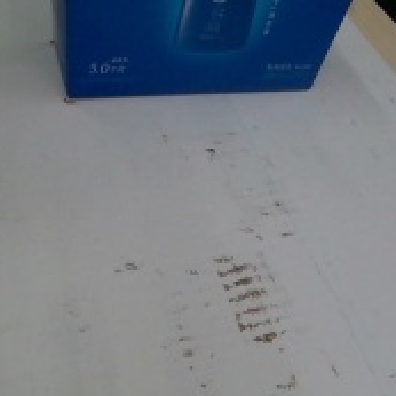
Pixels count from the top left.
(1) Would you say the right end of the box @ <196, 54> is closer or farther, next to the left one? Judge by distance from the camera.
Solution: farther
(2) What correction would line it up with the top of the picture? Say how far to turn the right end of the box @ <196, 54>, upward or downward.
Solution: turn it down by 1 deg
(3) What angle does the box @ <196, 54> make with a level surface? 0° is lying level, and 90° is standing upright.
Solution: 0 deg
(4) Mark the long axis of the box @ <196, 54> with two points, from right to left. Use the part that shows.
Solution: <343, 51> and <57, 58>
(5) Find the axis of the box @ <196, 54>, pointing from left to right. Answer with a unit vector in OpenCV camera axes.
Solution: [0.94, -0.07, 0.32]
